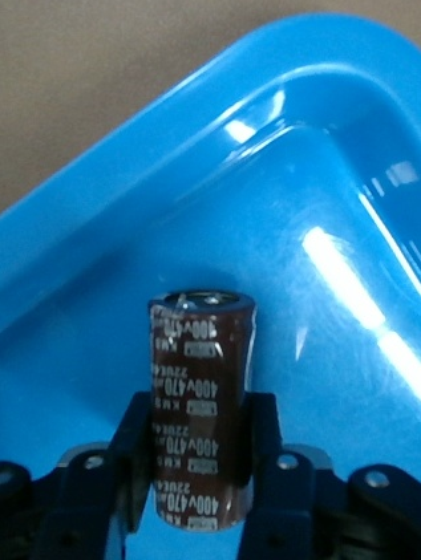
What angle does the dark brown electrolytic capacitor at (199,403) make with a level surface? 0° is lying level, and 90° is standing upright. 2°
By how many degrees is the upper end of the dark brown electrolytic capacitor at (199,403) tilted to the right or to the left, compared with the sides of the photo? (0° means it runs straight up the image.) 0°
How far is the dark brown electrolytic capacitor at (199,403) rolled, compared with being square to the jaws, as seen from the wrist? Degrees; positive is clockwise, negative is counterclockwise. 2
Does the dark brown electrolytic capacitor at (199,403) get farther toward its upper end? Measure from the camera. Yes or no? no
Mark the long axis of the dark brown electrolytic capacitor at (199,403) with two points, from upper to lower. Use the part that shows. (198,289) and (199,531)
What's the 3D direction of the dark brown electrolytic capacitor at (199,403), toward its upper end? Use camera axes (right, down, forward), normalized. (0.00, -0.98, -0.20)
